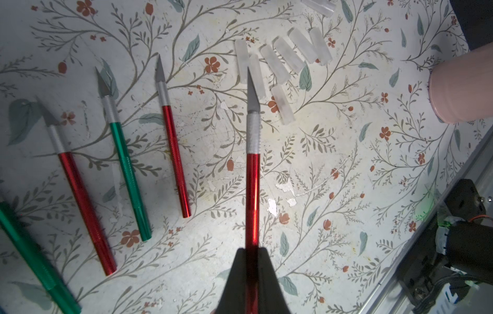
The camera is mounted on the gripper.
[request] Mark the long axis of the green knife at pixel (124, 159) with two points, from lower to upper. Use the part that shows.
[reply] (147, 239) and (99, 68)
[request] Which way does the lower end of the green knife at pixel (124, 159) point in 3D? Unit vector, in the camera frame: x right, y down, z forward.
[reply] x=0.27, y=0.96, z=0.03
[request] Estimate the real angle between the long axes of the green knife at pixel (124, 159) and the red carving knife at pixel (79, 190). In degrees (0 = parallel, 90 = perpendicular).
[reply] 4 deg
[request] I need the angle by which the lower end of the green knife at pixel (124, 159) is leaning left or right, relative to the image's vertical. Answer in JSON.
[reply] {"direction": "right", "degrees": 16}
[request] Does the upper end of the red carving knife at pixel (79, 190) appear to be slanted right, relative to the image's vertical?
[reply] no
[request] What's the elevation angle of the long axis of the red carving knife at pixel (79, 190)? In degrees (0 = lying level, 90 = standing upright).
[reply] 0 deg
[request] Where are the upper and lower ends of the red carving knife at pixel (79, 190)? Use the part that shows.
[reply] (42, 98) and (112, 273)
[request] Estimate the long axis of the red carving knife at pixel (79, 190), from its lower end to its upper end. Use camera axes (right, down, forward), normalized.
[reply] x=-0.33, y=-0.94, z=-0.06
